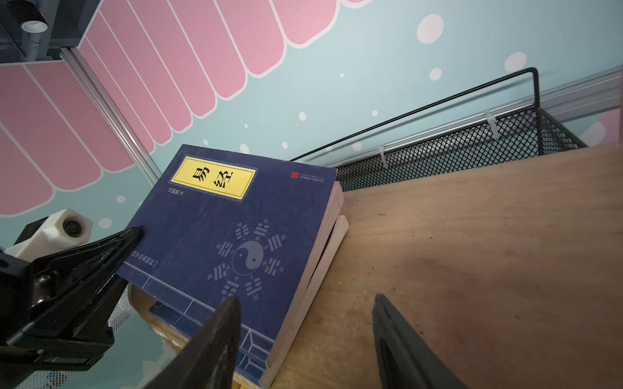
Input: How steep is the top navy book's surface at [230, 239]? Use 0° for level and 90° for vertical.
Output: 37 degrees
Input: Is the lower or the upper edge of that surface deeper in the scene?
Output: The upper edge
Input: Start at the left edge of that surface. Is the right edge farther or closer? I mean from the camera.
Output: Closer
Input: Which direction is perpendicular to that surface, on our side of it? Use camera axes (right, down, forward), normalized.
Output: (-0.26, -0.45, -0.85)
